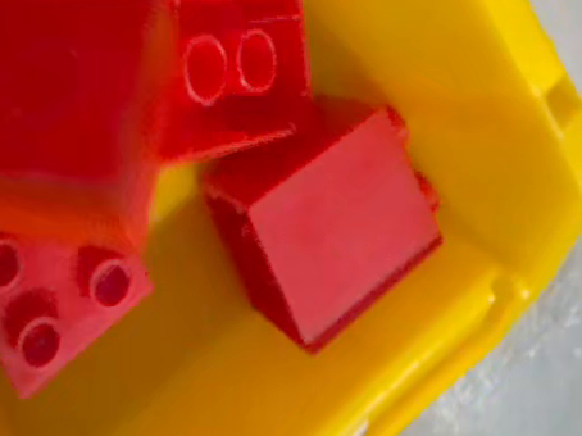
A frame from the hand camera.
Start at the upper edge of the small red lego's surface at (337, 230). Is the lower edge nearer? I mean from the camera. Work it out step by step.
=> Normal (right, down, forward): [0.45, 0.15, -0.88]
Result: no
